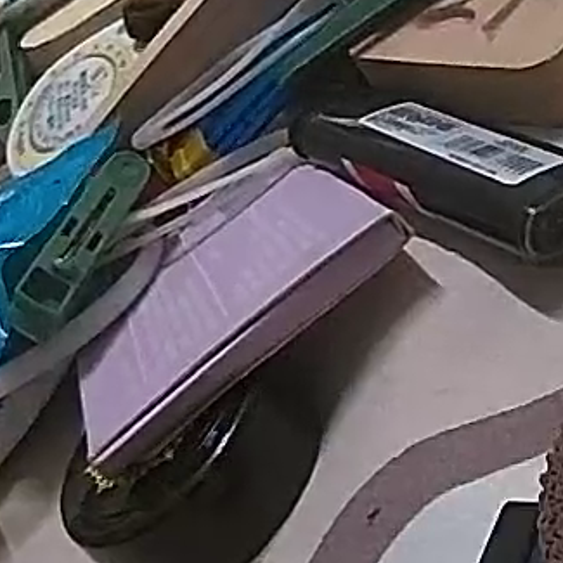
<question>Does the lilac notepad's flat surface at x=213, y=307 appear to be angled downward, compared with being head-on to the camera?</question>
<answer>no</answer>
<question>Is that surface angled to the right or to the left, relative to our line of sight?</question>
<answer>to the left</answer>
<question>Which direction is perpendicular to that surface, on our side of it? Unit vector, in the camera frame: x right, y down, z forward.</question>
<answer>x=-0.57, y=-0.75, z=-0.33</answer>
